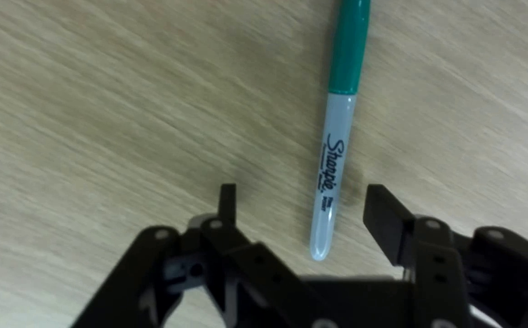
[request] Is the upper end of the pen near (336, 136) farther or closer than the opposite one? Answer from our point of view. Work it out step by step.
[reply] Ends: upper (355, 0); lower (318, 260)
Axis, lower to upper (right, down, forward): [0.07, -0.94, -0.33]
Result: closer
